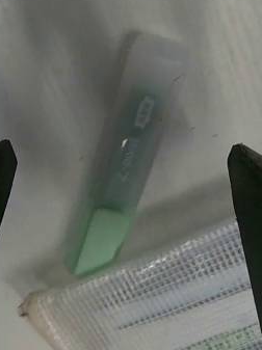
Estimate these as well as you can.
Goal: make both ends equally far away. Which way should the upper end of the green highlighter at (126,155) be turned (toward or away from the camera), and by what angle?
turn it 24° away from the camera
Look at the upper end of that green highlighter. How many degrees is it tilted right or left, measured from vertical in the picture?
19° right
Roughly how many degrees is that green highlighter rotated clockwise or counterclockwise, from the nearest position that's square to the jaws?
21° clockwise
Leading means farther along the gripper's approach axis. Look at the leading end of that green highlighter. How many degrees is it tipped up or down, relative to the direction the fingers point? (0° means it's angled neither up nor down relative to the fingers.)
55° up
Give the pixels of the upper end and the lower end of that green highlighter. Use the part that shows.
(166,39) and (84,278)
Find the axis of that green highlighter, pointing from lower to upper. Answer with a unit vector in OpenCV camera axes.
(0.31, -0.86, -0.41)
